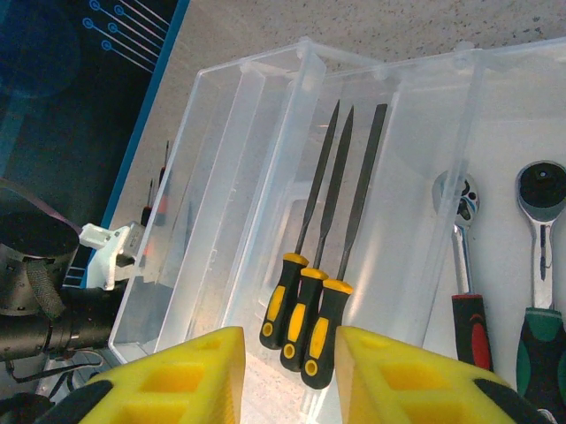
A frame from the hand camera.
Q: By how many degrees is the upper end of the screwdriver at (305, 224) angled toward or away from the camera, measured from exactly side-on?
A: away from the camera by 14°
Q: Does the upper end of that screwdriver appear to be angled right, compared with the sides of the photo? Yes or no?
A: yes
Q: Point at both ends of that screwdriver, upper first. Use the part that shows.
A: (340, 101) and (269, 348)
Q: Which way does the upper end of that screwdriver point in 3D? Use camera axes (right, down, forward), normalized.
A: [0.28, -0.93, 0.23]
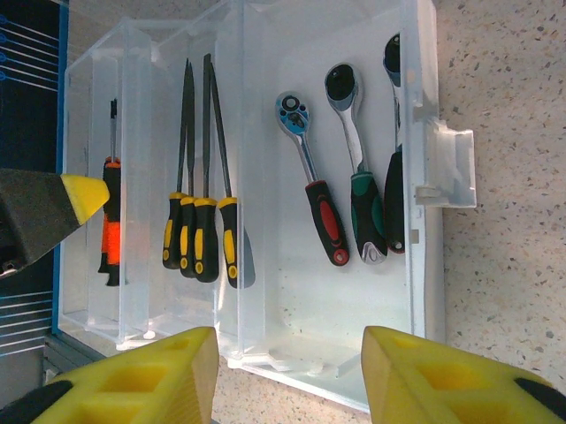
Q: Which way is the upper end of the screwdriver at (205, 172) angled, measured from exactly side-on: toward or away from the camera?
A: away from the camera
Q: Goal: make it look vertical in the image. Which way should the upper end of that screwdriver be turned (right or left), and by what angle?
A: turn it left by 1°
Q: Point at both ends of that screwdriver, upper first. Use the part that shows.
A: (207, 54) and (205, 282)
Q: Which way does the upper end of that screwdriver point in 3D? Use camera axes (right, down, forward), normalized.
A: [-0.03, -0.99, 0.17]
